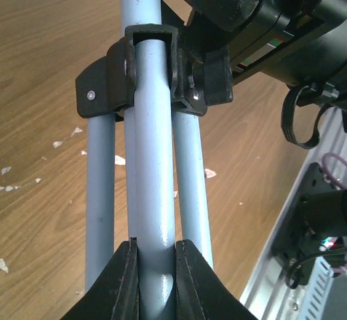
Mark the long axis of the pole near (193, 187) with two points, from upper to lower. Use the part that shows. (184, 111) and (201, 269)
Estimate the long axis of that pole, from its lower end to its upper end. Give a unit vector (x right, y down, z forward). x=-0.10, y=-0.98, z=0.16
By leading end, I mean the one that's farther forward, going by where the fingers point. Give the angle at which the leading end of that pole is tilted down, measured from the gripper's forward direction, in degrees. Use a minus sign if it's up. -56
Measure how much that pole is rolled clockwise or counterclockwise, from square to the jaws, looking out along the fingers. counterclockwise by 5 degrees
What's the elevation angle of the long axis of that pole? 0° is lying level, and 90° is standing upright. 6 degrees
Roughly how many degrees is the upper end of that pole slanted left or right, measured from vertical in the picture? left by 6 degrees
